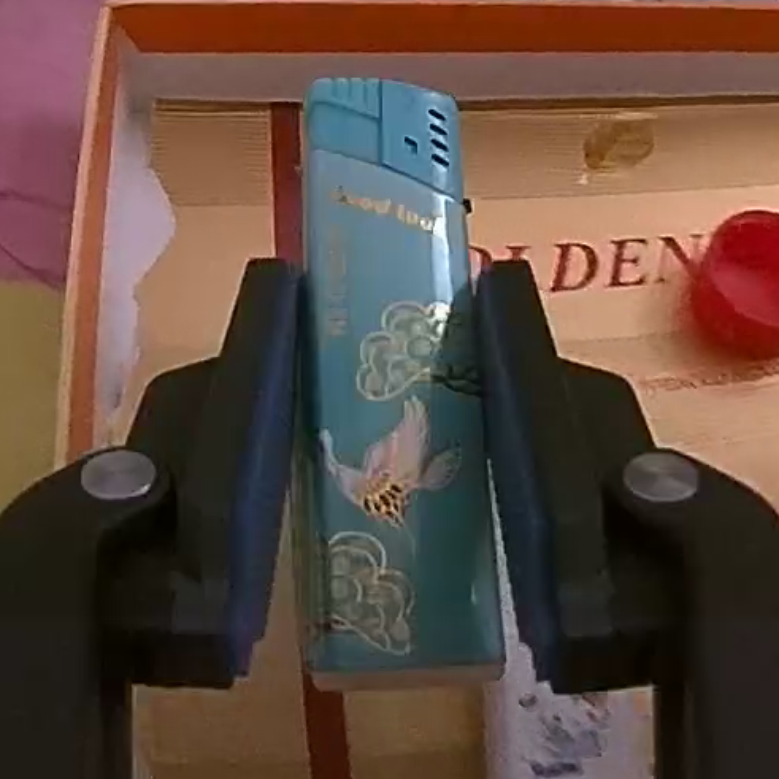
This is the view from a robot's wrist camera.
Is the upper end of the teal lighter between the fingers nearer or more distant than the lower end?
More distant

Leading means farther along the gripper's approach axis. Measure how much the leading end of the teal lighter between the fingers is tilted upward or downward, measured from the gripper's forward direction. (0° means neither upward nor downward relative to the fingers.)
Up by 40°

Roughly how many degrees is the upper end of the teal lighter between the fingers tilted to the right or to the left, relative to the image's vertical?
Left by 2°

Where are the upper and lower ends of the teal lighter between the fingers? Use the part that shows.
(x=383, y=76) and (x=404, y=684)

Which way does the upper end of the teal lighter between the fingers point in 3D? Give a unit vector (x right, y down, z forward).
x=-0.03, y=-0.97, z=0.25

